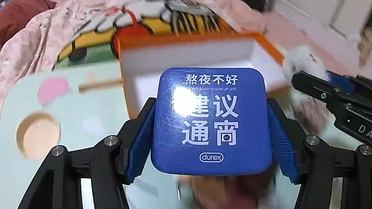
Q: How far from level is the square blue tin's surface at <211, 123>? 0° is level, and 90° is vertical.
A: 16 deg.
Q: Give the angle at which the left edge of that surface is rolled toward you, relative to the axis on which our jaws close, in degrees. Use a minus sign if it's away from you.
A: 3
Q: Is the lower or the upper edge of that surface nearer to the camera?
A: Lower.
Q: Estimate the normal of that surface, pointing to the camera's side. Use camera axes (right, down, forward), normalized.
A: x=-0.03, y=-0.37, z=-0.93
